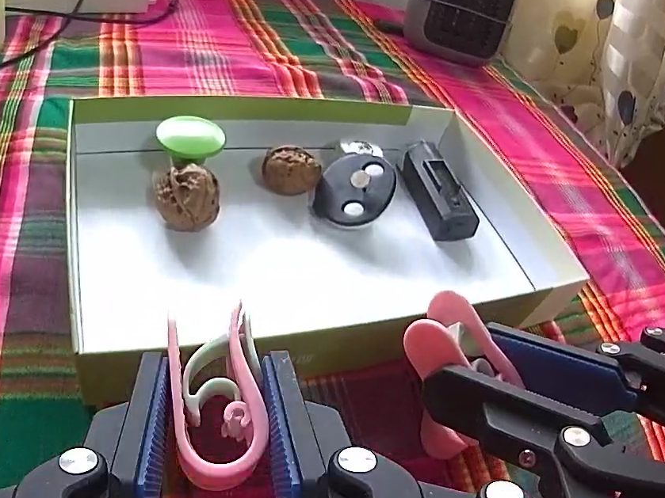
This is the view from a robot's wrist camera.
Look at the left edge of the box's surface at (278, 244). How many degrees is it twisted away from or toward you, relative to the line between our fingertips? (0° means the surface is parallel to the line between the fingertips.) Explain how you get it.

Normal (right, down, forward): x=0.31, y=-0.66, z=-0.69
Line between the fingertips: x=0.97, y=0.00, z=0.25
Result: 7 deg toward me.

